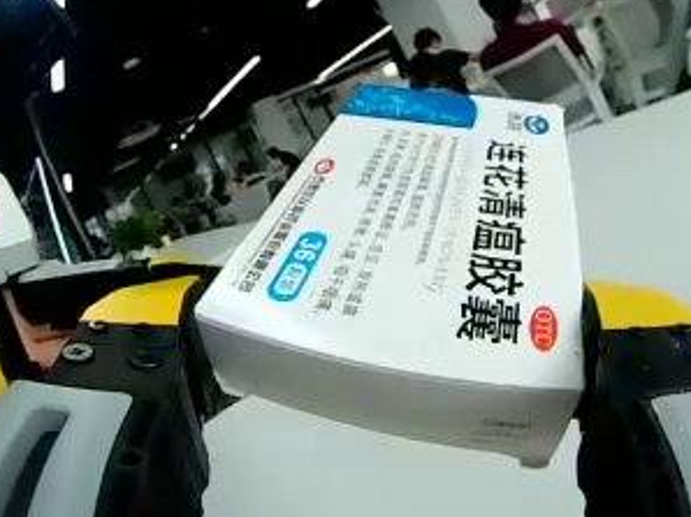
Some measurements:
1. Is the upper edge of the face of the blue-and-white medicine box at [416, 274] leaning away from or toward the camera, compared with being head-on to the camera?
away from the camera
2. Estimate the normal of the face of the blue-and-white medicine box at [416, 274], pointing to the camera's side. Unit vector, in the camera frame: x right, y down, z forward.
x=-0.02, y=-0.69, z=-0.73
